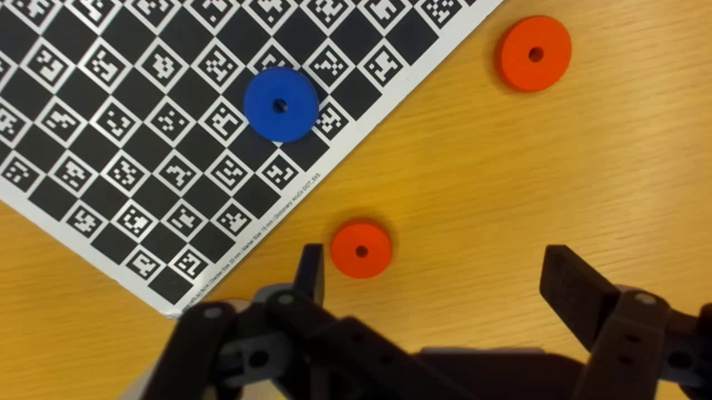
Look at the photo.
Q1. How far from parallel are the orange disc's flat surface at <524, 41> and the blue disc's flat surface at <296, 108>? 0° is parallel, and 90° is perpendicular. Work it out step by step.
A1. Normal (right, down, forward): x=-0.01, y=0.27, z=-0.96
Other normal: x=0.03, y=0.32, z=-0.95
Result: 4 deg

